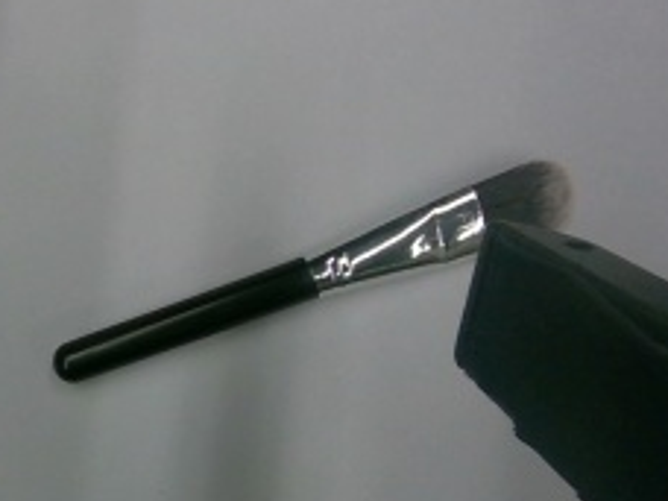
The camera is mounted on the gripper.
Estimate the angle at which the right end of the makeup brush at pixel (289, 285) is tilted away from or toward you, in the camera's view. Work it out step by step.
Ends: right (570, 184); left (55, 369)
Axis, left to right (right, down, forward): [0.91, -0.34, 0.22]
Result: Away by 10°.
